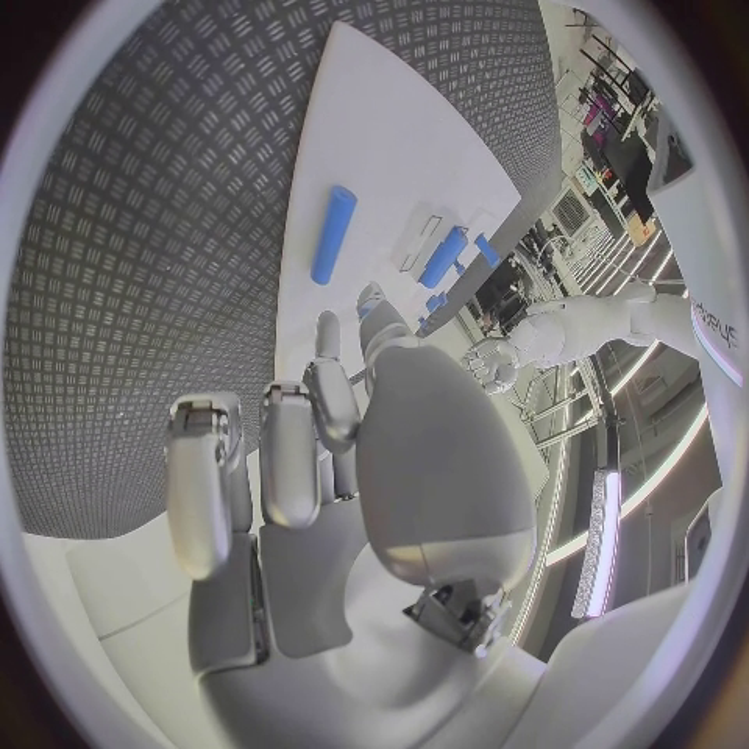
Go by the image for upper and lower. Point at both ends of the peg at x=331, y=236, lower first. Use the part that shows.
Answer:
x=318, y=284 and x=346, y=188
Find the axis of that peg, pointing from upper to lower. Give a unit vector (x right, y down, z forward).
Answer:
(-0.42, 0.50, 0.76)
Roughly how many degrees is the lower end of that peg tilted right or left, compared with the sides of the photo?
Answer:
Left by 16°
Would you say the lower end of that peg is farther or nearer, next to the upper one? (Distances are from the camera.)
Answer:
Farther
